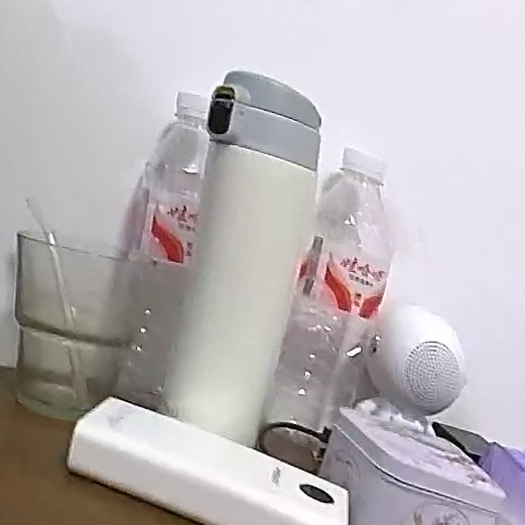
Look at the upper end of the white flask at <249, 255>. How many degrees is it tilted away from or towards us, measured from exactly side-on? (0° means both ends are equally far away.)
4° towards
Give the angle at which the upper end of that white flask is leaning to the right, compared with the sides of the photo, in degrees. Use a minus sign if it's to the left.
10
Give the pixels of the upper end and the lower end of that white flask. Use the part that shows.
<272, 78> and <210, 433>
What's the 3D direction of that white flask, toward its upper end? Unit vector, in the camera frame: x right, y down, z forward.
(0.24, -0.97, -0.07)
